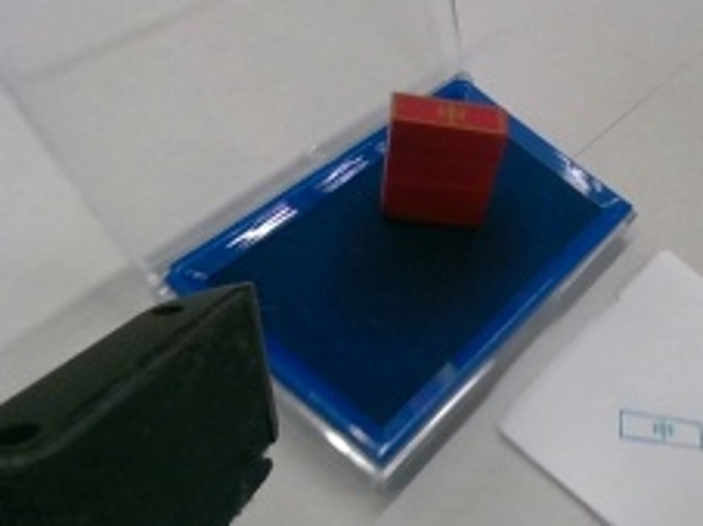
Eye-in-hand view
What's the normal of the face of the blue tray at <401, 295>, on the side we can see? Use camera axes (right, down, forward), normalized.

[0.03, -0.59, -0.81]

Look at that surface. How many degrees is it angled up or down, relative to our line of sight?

up by 34 deg

